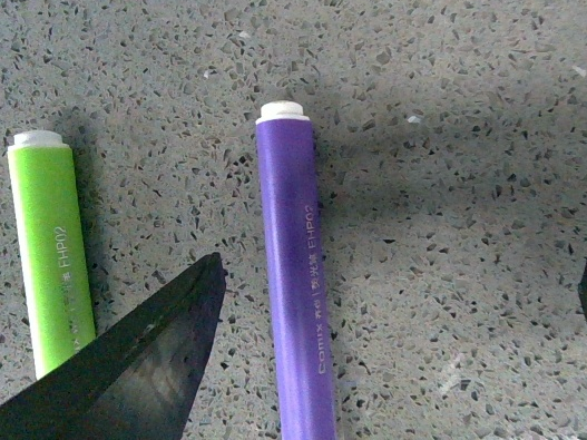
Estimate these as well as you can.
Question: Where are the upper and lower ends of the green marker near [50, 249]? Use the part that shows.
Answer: [34, 131] and [68, 369]

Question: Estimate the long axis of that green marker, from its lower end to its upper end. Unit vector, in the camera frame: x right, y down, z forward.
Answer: (-0.15, -0.99, -0.06)

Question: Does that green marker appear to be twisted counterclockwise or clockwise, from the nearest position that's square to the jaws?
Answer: Counterclockwise.

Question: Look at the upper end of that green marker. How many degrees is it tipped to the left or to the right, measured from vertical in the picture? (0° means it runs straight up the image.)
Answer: 8° to the left.

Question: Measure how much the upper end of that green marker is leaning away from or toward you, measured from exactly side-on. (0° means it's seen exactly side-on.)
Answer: 3° toward me.

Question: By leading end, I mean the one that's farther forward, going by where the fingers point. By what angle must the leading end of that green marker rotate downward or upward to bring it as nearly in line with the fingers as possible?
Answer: Turn it 60° downward.

